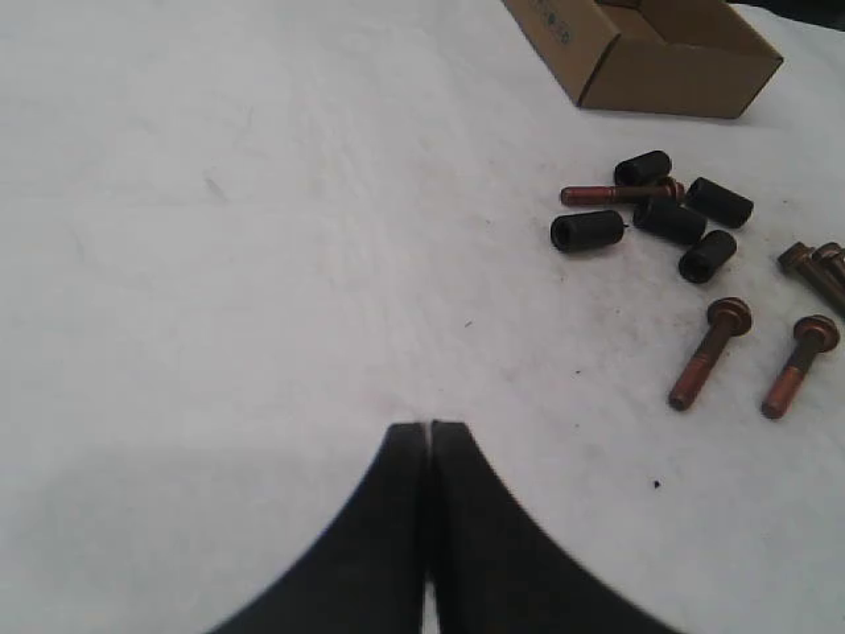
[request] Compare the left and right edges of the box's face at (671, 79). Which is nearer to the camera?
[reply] The left edge.
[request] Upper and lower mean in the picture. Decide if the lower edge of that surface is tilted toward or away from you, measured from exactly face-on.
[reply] Away from me.
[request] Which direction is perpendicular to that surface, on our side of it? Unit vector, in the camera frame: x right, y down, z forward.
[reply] x=0.29, y=0.79, z=-0.53
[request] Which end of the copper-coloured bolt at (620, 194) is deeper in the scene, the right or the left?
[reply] The right end.
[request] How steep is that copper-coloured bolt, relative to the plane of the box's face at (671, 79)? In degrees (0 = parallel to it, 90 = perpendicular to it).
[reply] 0 deg.
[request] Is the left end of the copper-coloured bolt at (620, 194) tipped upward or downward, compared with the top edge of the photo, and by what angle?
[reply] Downward by 5 deg.
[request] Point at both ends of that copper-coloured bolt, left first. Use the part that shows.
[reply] (560, 199) and (684, 188)
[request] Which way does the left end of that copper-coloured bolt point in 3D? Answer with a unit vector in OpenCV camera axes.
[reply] x=-0.94, y=0.13, z=-0.33
